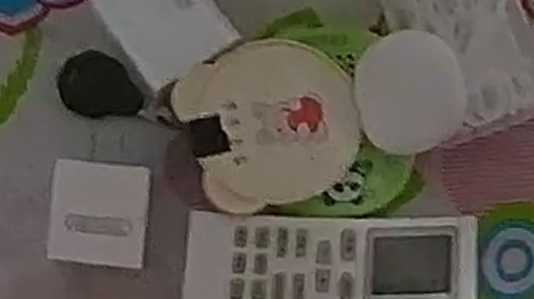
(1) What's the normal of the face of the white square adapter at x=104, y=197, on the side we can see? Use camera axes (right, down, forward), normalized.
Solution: [0.09, -0.18, -0.98]
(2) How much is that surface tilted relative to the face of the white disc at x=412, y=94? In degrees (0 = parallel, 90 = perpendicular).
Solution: 26°.
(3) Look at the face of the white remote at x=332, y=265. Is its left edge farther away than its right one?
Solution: No.
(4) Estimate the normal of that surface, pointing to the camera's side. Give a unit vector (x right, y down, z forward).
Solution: [0.09, -0.18, -0.98]
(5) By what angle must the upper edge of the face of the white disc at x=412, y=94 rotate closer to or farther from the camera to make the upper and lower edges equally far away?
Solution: Turn it 3° closer to the camera.
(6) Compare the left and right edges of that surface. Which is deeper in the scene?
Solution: Left.
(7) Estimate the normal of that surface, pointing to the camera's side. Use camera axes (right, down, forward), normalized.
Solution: [-0.33, 0.00, -0.94]
